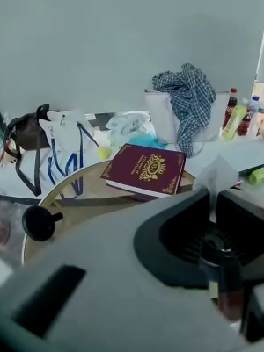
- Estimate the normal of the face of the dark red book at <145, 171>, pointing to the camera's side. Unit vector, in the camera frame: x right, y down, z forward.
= [-0.27, -0.57, -0.78]
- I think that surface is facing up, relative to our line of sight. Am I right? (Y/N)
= Y
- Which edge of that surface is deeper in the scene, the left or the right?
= The left edge.
